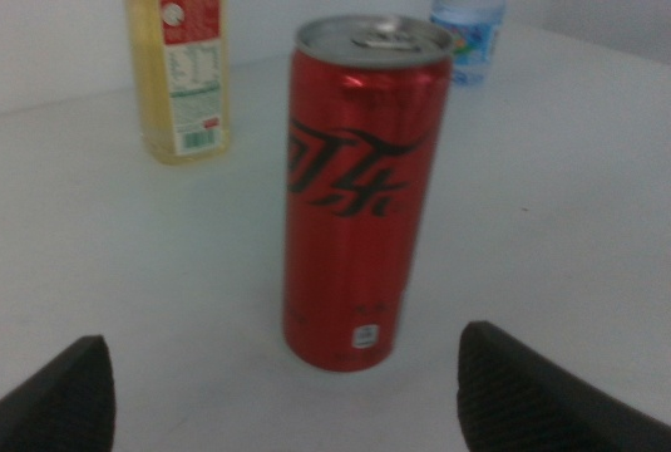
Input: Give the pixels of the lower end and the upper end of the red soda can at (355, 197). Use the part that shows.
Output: (334, 370) and (378, 15)
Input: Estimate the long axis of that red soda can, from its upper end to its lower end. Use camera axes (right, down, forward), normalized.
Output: [-0.08, 0.79, 0.61]
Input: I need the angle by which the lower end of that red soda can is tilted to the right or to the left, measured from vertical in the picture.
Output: to the left by 7°
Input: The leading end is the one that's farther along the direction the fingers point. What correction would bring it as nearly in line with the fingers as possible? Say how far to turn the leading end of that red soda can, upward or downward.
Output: turn it upward by 73°
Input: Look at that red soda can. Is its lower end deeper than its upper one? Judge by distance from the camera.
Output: yes
